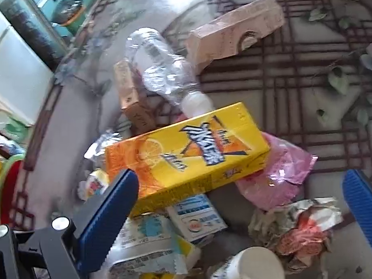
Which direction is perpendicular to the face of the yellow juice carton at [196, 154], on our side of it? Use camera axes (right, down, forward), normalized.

(-0.14, -0.53, -0.84)

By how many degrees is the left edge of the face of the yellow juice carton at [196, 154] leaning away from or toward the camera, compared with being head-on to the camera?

7° away

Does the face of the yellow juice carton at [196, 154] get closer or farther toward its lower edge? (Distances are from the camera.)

closer

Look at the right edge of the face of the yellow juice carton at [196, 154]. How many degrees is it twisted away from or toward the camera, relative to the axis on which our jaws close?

2° away

